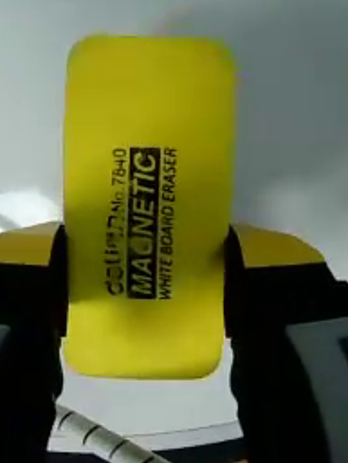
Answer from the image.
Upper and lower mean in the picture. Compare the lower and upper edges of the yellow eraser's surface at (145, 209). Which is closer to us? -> The upper edge
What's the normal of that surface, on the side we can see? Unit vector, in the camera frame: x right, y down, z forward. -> [0.07, 0.26, -0.96]
